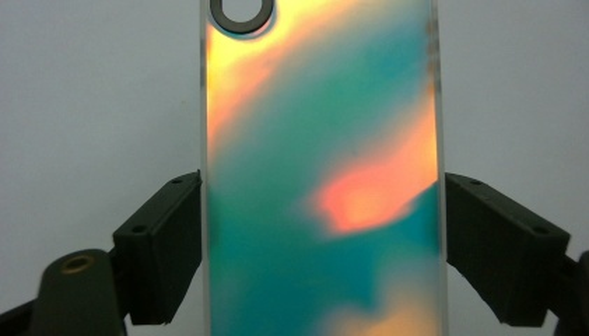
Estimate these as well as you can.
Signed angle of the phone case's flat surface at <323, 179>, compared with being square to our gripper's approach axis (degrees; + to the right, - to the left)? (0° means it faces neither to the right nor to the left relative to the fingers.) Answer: 3
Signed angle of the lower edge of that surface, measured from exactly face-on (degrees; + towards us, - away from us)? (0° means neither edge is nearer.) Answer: -4
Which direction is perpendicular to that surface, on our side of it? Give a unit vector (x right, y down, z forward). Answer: x=0.04, y=0.02, z=-1.00
